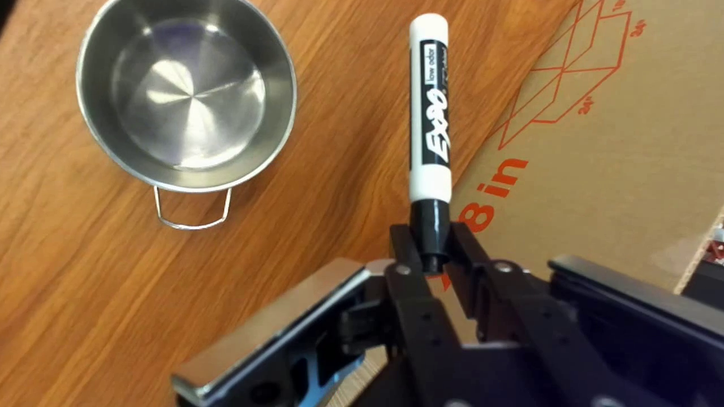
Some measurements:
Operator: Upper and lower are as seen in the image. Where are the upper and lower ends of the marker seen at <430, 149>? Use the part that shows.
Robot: <427, 13> and <432, 273>
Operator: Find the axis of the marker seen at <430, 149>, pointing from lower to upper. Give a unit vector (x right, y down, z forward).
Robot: [0.04, -0.95, 0.32]
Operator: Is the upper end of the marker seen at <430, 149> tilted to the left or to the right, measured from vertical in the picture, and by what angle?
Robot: To the left by 1°.
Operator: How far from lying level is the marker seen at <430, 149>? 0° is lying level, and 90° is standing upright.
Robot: 27°.
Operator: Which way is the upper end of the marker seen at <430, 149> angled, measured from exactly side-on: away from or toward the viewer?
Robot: Away from the viewer.
